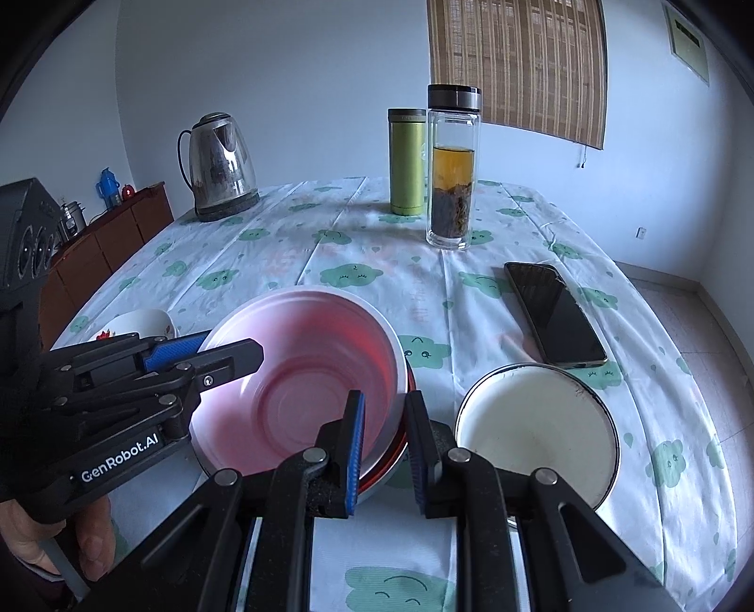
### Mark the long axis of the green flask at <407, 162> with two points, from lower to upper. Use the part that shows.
<407, 216> and <405, 108>

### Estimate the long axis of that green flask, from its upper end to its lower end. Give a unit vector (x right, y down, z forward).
x=0.05, y=0.80, z=0.60

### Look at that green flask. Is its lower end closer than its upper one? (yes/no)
No

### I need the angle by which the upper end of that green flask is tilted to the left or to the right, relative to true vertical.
1 deg to the left

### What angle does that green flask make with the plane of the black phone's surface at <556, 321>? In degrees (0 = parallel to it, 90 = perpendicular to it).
87 deg

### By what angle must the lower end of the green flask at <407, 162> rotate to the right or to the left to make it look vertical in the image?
Turn it 1 deg to the left

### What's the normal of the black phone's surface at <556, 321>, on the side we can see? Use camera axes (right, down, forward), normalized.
x=-0.06, y=-0.76, z=-0.65

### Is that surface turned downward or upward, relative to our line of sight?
Upward

